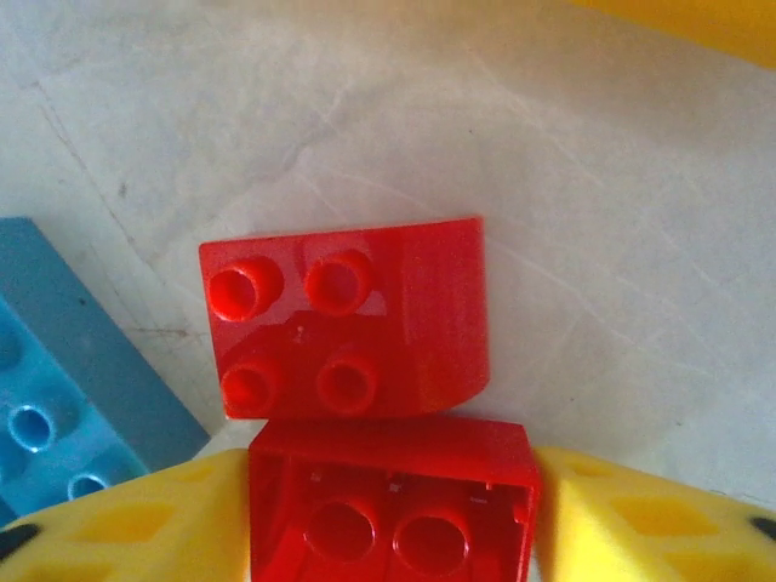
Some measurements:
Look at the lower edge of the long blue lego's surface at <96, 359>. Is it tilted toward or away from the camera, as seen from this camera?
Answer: toward the camera
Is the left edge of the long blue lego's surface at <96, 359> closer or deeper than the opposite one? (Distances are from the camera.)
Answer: closer
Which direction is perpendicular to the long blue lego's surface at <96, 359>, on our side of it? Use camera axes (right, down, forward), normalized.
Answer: (0.78, -0.58, -0.23)
